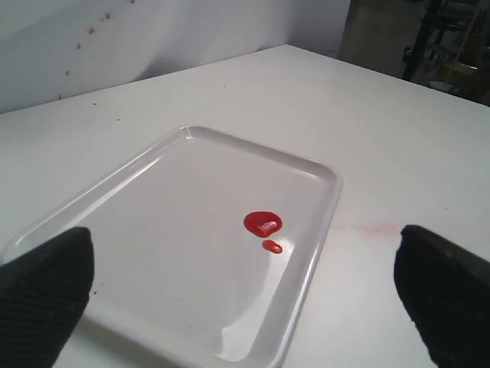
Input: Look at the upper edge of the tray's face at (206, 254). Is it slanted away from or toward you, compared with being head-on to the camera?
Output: Away from me.
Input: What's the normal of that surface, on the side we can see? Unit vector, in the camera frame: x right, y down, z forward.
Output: (0.17, -0.82, -0.55)
